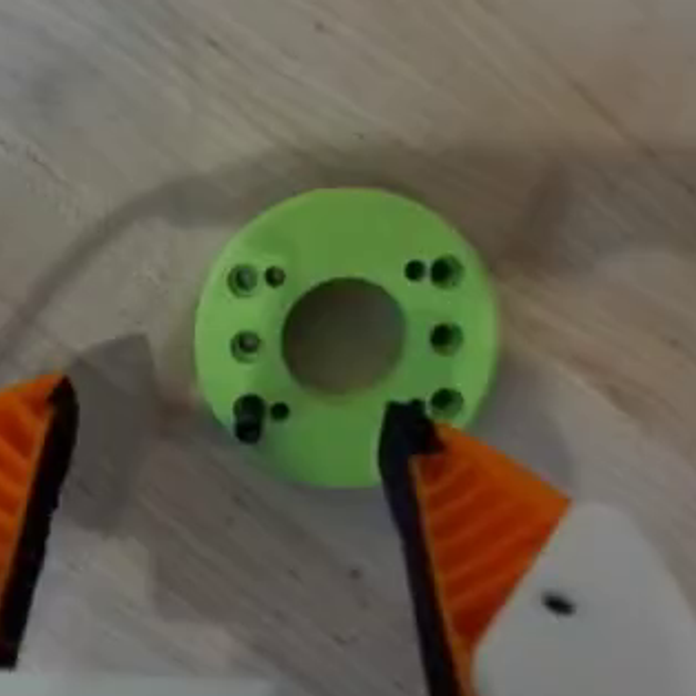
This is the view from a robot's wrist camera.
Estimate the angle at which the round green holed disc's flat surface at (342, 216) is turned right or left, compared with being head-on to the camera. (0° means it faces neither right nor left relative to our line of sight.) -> 5 deg right
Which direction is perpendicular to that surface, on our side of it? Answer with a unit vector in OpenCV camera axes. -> x=0.09, y=0.13, z=-0.99
